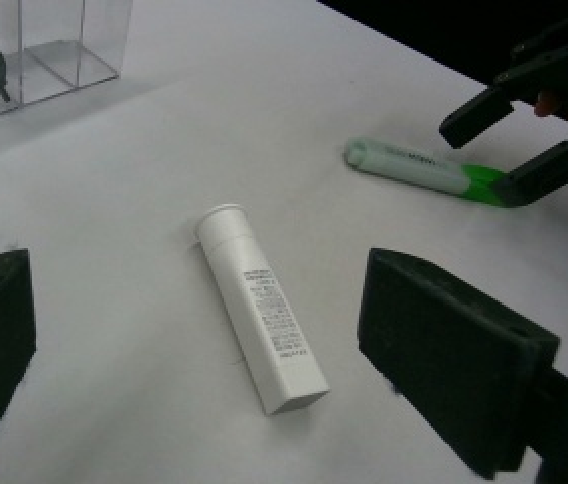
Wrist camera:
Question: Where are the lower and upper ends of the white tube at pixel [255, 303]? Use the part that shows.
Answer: [301, 407] and [213, 208]

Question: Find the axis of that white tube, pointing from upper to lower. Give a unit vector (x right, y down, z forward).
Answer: [0.40, 0.79, -0.47]

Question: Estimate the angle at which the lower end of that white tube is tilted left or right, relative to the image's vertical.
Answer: Right by 24°

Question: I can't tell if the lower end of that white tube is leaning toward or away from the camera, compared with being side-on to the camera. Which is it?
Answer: Toward

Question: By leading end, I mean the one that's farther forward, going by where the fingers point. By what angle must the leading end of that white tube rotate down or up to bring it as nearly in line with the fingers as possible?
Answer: Turn it down by 37°

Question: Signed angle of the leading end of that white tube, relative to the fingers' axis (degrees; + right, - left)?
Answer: -19

